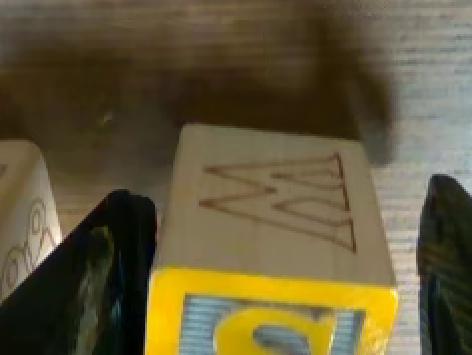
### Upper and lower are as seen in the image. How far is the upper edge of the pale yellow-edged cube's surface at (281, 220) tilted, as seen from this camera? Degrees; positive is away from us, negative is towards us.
48

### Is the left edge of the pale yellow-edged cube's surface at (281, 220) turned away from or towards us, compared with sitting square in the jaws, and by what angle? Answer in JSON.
{"direction": "towards", "degrees": 5}

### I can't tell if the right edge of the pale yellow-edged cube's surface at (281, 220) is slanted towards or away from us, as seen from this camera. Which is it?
away

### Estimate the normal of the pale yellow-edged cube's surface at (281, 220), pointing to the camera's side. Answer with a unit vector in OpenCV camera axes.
x=0.07, y=-0.78, z=-0.62

